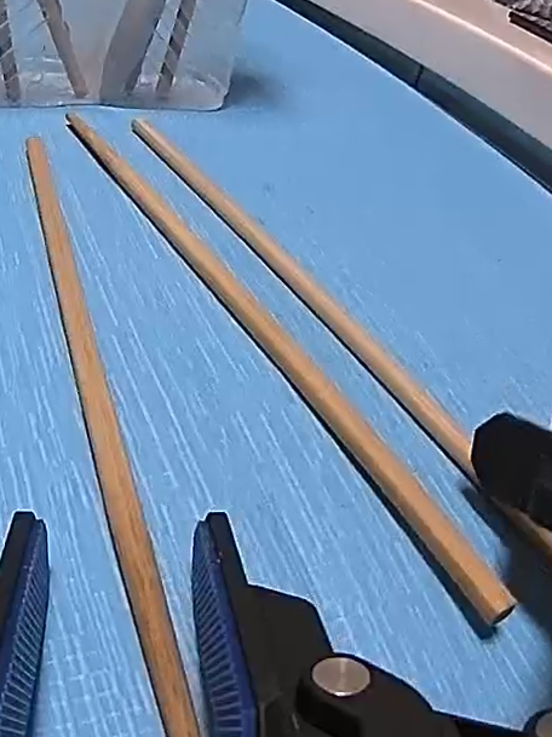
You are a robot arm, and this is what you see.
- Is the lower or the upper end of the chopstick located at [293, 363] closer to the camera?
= the lower end
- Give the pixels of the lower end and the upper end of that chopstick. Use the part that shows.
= [502, 618] and [69, 117]
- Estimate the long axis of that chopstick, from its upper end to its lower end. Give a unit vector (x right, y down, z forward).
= x=0.52, y=0.61, z=-0.59
